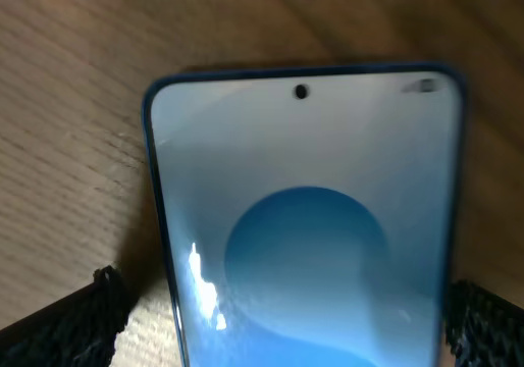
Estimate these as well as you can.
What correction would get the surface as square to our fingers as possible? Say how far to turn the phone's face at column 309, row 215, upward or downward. turn it 12° downward
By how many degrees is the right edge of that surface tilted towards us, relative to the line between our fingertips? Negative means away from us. 0
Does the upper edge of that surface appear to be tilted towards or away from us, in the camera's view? towards us
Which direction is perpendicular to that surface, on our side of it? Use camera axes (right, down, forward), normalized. x=-0.07, y=0.24, z=-0.97
